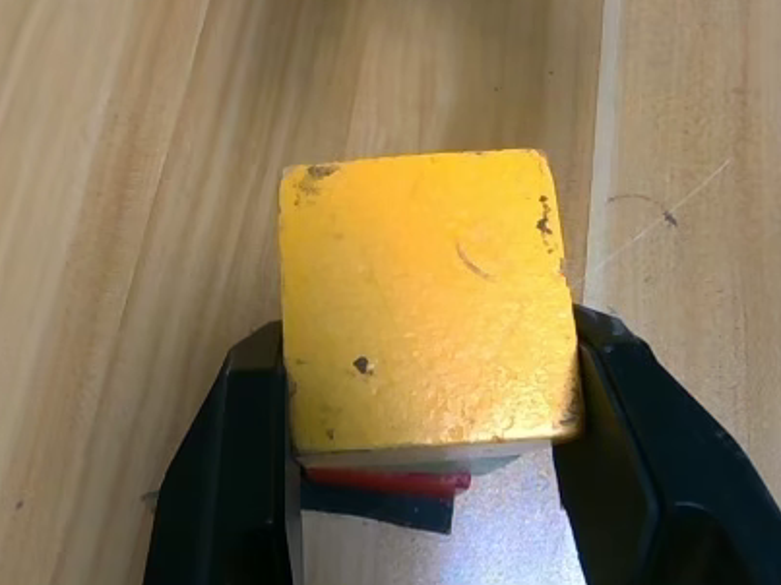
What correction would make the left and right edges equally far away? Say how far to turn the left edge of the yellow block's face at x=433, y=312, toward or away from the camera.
turn it 6° away from the camera
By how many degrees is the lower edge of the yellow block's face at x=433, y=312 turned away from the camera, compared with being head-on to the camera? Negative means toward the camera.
-13
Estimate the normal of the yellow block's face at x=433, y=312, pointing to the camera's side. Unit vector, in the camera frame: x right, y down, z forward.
(0.05, -0.24, -0.97)
